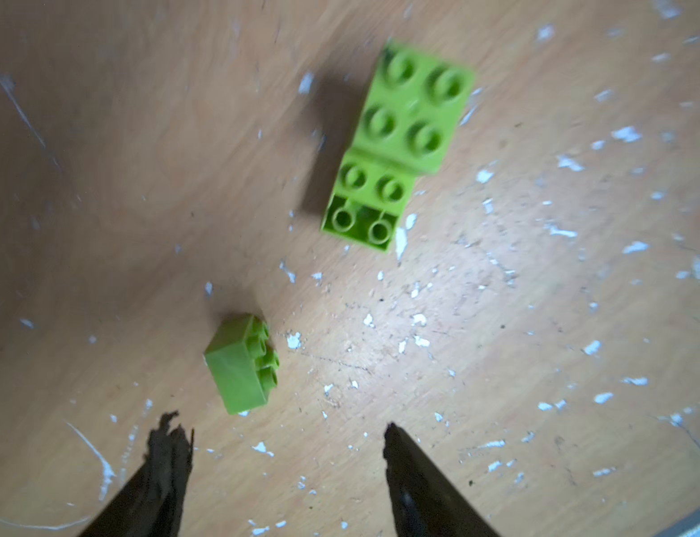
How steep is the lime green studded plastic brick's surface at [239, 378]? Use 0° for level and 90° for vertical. 5°
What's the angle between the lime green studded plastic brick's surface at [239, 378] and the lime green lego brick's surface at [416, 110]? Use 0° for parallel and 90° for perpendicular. 5°
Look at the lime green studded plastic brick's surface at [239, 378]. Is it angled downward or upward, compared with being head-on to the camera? down
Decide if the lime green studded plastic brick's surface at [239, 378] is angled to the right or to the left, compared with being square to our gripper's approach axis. left
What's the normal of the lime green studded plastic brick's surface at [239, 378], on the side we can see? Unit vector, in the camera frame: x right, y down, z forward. x=0.08, y=0.21, z=-0.98
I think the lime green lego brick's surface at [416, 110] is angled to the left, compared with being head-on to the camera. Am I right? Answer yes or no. no
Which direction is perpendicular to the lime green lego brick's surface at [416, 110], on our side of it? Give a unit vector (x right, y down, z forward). x=0.15, y=0.26, z=-0.95
